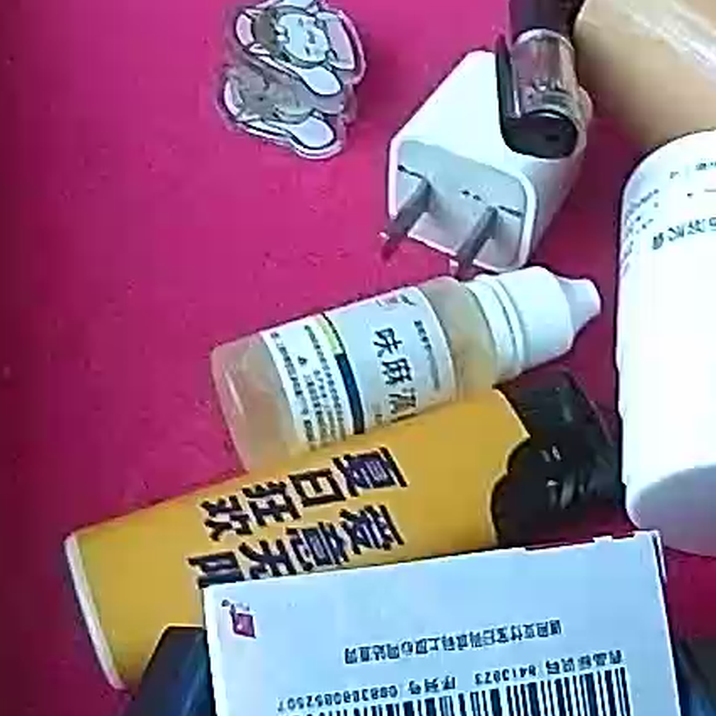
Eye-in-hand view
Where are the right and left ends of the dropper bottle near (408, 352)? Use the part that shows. (597, 295) and (220, 410)
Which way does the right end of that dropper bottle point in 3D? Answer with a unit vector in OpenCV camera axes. [0.93, -0.28, 0.25]
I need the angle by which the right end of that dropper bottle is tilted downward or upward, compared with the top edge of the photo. upward by 17°
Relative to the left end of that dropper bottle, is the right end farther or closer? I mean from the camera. farther
